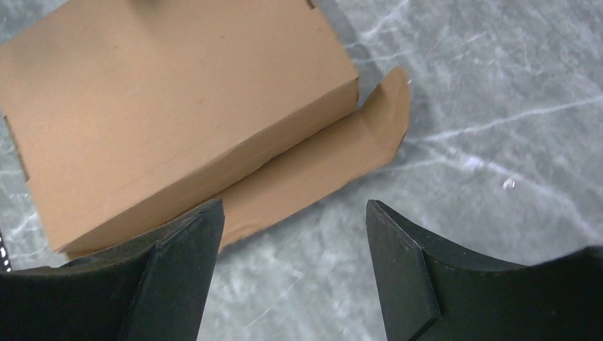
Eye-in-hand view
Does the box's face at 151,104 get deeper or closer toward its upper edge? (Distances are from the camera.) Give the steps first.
Normal (right, down, forward): x=-0.16, y=-0.09, z=-0.98
Result: deeper
